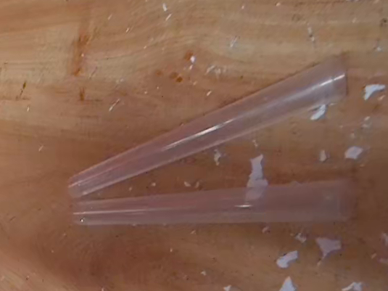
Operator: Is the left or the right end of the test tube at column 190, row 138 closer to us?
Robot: The right end
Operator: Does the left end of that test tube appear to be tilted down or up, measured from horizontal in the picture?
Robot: Down
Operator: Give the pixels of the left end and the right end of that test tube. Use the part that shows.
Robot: column 68, row 188 and column 346, row 74
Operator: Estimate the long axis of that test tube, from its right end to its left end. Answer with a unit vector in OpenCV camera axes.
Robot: [-0.85, 0.27, 0.46]
